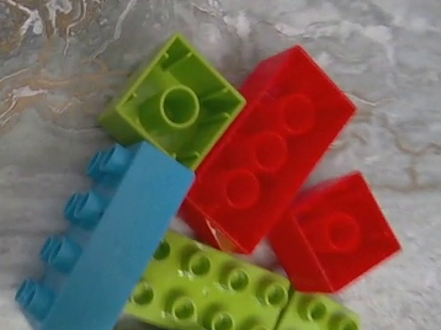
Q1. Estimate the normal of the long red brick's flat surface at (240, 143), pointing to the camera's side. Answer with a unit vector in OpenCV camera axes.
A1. (0.51, -0.04, -0.86)

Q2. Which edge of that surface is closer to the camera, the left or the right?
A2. left

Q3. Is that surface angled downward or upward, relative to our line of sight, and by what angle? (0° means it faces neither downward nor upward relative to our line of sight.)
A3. 5° up

